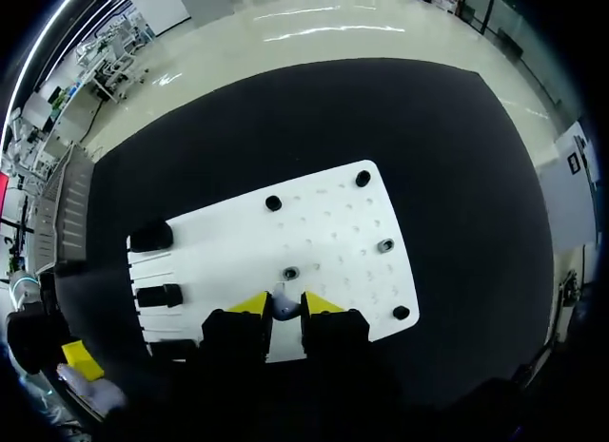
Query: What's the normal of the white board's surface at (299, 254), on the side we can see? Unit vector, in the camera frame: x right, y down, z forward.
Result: (-0.08, -0.21, -0.98)
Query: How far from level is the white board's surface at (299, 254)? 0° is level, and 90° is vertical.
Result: 1 deg
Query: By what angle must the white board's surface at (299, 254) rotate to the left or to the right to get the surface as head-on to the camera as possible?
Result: turn it to the right by 6 deg
